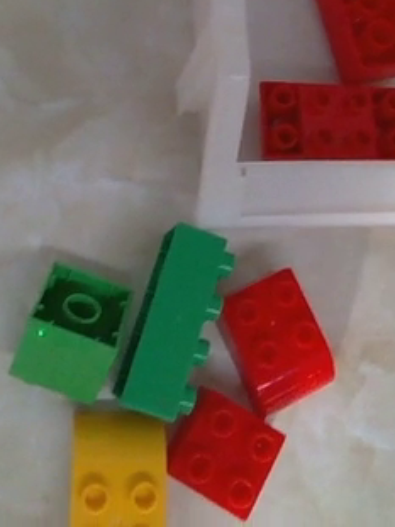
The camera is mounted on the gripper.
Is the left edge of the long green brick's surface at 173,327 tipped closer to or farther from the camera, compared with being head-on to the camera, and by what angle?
10 degrees closer
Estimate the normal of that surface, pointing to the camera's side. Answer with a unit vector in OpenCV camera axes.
(0.21, -0.10, -0.97)
